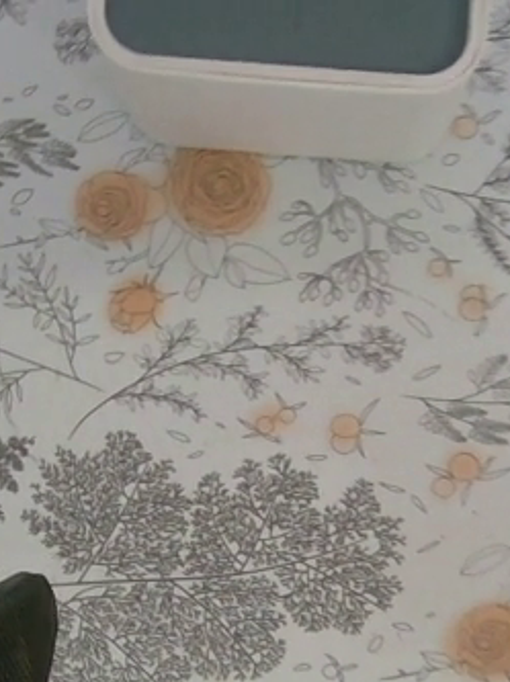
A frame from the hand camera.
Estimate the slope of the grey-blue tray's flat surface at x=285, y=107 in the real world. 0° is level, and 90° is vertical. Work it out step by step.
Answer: Normal (right, down, forward): x=-0.08, y=0.98, z=-0.19
Up: x=-0.04, y=-0.17, z=-0.98
Result: 88 deg
